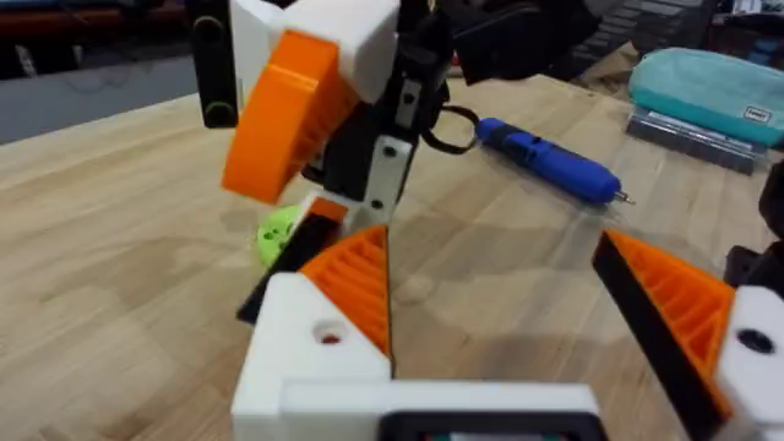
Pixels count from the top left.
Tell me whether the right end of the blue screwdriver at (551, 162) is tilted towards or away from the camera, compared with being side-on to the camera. Towards the camera
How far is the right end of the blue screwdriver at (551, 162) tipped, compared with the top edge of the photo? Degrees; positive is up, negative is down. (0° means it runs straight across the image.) -27
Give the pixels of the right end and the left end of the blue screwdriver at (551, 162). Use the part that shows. (632, 204) and (477, 124)
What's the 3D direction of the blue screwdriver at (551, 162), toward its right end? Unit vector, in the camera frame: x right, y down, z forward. [0.66, 0.51, -0.55]
